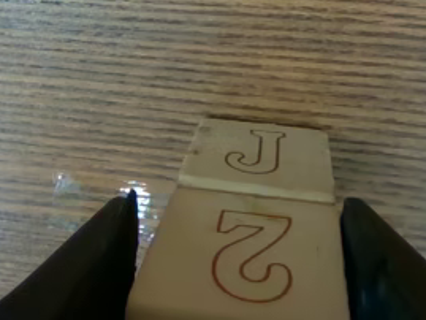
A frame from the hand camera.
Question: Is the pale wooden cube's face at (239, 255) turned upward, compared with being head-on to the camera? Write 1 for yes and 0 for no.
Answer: 1

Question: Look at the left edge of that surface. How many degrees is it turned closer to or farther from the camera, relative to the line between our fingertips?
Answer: 4 degrees closer

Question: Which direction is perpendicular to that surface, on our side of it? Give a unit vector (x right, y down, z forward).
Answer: [0.05, -0.86, -0.50]

